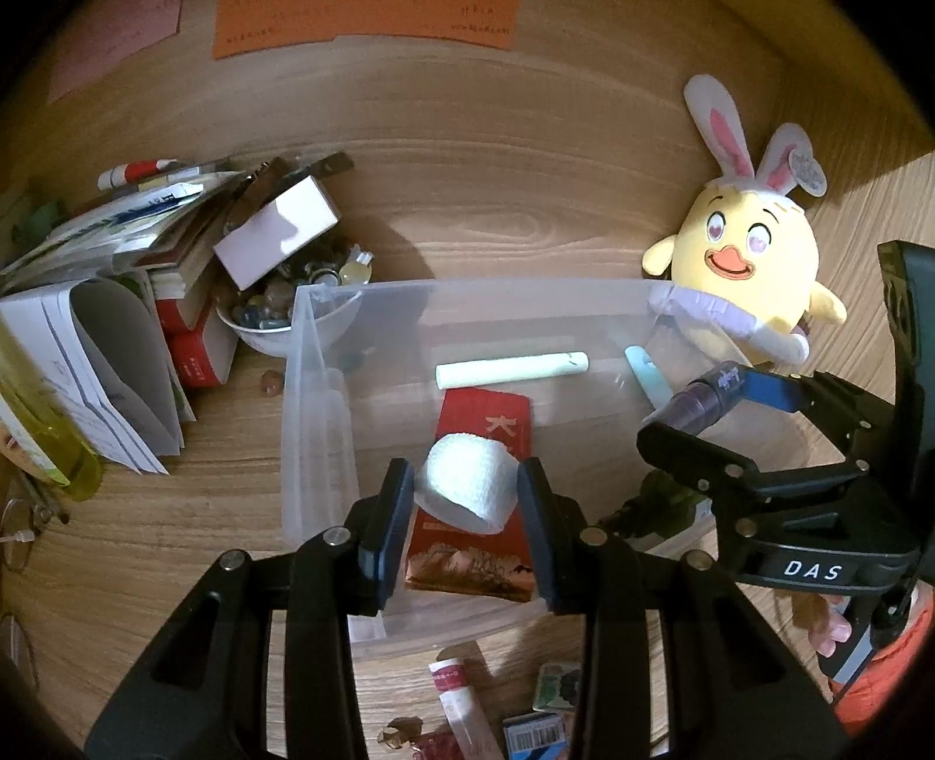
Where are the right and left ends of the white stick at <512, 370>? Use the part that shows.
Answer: <588, 361> and <436, 379>
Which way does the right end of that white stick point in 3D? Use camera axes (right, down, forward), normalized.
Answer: (0.96, -0.12, 0.26)
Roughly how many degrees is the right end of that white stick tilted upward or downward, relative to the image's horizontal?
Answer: Up by 7 deg.
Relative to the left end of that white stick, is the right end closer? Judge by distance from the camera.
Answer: Nope.
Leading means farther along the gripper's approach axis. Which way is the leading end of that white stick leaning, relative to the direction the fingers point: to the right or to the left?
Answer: Right.
